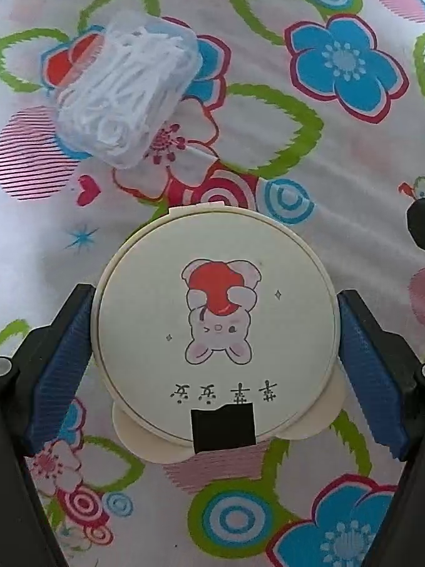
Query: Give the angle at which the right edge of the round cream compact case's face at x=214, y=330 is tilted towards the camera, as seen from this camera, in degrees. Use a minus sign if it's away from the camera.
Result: -2
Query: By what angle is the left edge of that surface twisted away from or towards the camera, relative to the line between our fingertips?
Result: towards by 2 deg
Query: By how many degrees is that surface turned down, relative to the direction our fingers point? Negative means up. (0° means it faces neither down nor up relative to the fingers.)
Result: -37
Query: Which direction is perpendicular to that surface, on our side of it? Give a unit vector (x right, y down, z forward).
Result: [0.04, -0.14, -0.99]
